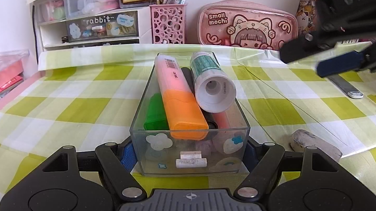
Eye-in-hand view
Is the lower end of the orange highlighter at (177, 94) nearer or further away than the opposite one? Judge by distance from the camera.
nearer
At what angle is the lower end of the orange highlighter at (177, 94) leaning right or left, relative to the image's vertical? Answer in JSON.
{"direction": "right", "degrees": 22}
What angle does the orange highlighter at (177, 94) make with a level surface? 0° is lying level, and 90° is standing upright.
7 degrees
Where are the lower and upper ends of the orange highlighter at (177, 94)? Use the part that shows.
(194, 135) and (161, 53)
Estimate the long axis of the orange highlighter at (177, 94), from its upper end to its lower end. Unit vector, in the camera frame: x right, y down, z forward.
(0.27, 0.62, -0.74)
